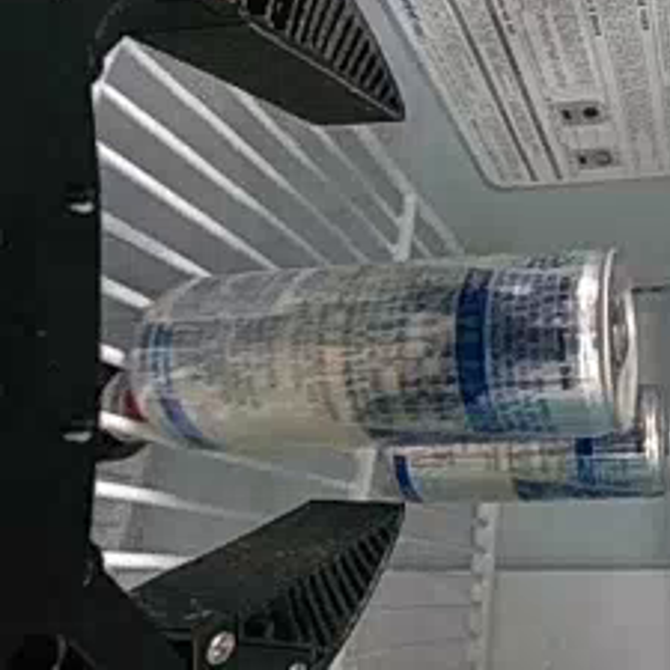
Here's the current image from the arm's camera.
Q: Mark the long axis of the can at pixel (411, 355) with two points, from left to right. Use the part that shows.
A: (129, 373) and (635, 340)
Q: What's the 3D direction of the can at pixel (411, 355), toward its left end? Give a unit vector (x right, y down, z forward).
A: (-0.84, 0.06, 0.54)
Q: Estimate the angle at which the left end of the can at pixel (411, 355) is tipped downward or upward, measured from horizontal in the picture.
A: downward by 4°
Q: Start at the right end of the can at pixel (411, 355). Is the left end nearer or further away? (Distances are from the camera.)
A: further away
